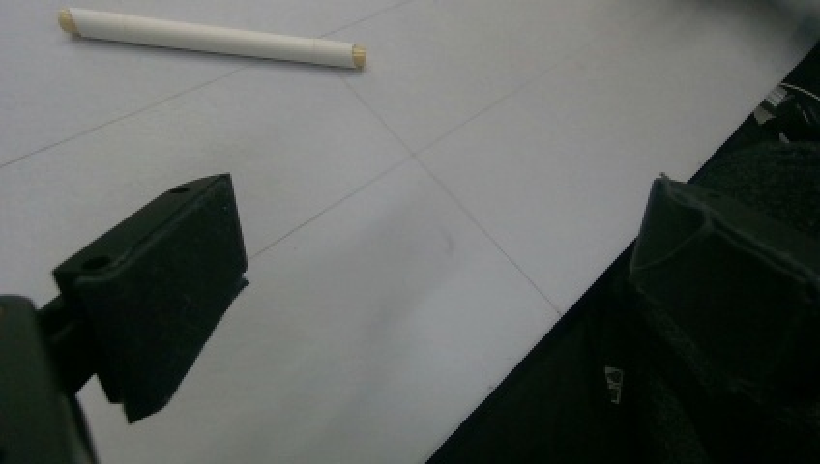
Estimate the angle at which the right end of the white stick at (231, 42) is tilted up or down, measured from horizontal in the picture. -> down by 7°
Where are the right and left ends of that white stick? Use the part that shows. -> (364, 57) and (60, 21)
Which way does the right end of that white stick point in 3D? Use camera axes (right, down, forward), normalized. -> x=0.98, y=0.03, z=0.22
